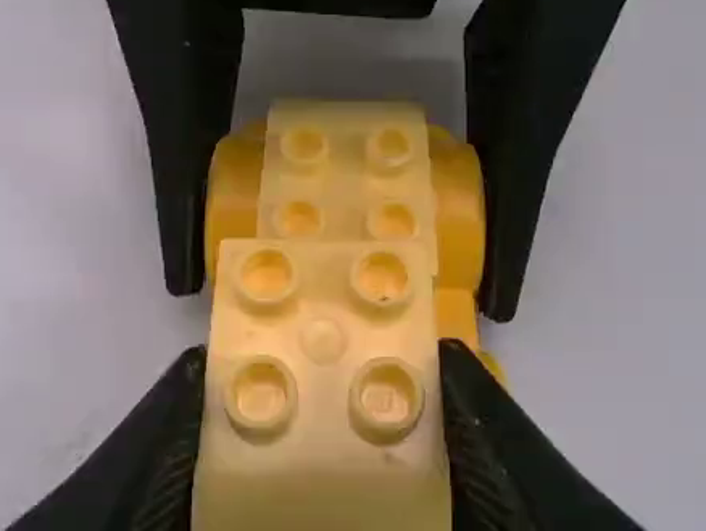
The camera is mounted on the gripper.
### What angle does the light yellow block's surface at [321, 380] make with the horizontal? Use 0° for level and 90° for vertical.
1 degree

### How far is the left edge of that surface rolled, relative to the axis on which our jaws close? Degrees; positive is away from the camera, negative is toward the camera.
-1

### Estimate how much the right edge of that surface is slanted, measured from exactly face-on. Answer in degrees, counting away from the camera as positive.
1

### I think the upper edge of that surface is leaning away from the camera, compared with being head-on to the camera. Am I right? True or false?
true

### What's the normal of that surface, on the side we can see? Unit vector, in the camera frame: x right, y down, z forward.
(0.06, -0.41, -0.91)

